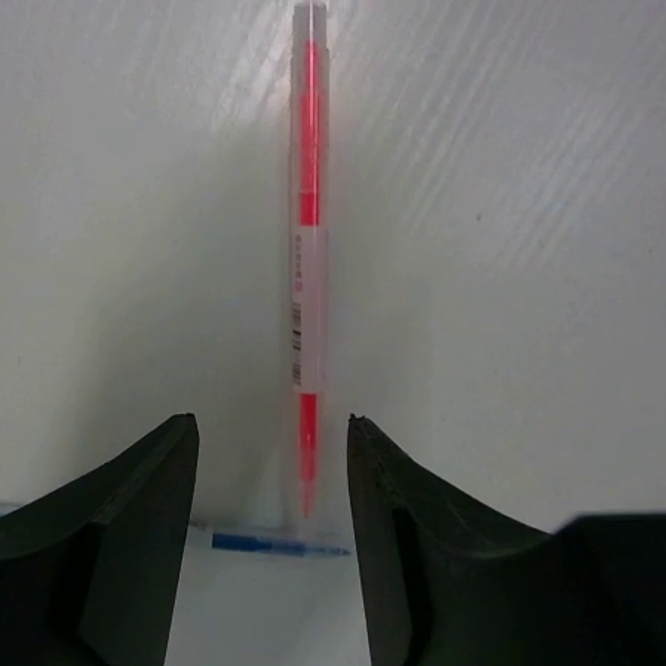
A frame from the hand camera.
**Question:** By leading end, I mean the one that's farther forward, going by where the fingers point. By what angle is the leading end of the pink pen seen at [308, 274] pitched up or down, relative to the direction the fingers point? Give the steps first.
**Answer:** Ends: upper [309, 2]; lower [308, 518]
Axis, lower to upper (right, down, forward): x=0.01, y=-0.96, z=-0.27
Fingers: x=-0.05, y=-0.74, z=0.67
Result: 58° up.

